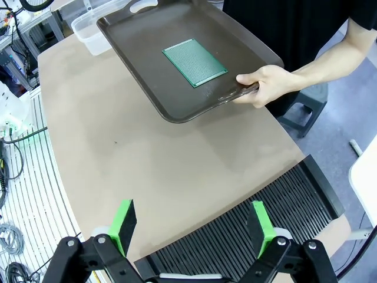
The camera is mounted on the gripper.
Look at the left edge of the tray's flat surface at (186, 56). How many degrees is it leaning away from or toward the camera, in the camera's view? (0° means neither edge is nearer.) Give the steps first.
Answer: Normal (right, down, forward): [0.04, -0.40, -0.91]
Result: Toward by 3 degrees
